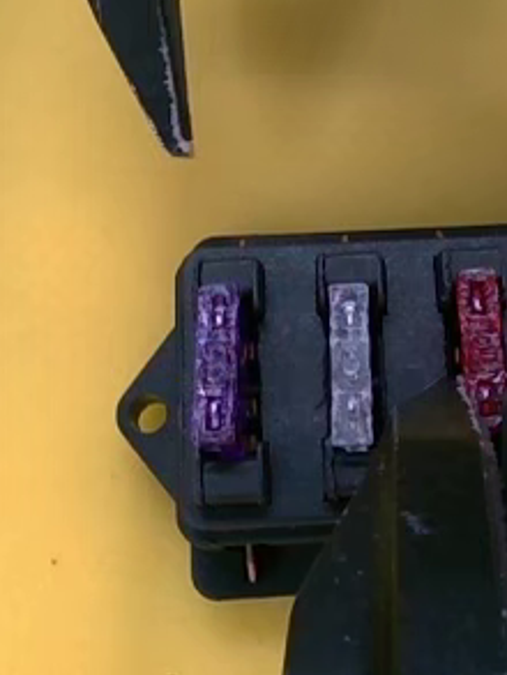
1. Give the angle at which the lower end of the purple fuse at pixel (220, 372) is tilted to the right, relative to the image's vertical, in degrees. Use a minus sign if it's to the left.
0
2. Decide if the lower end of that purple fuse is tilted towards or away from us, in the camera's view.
towards
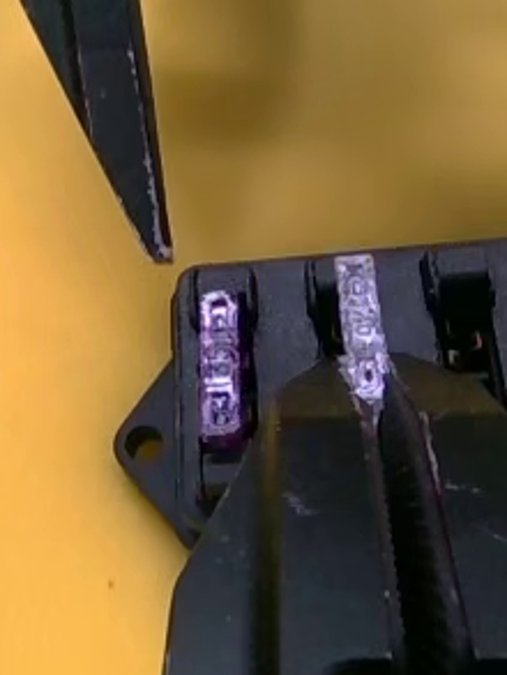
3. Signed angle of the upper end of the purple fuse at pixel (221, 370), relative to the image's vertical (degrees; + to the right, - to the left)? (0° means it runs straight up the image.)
-2
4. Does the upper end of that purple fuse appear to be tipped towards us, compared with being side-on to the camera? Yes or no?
no
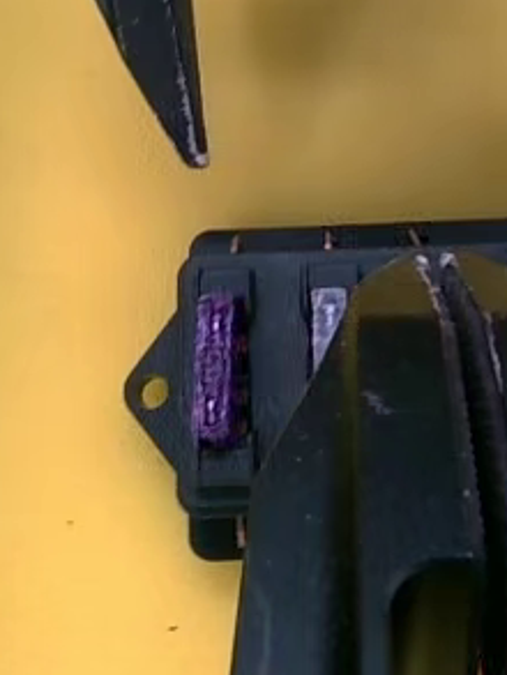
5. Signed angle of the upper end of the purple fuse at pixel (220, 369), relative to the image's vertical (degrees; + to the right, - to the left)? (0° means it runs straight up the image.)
1
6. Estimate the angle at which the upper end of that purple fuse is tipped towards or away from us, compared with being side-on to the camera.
away by 7 degrees
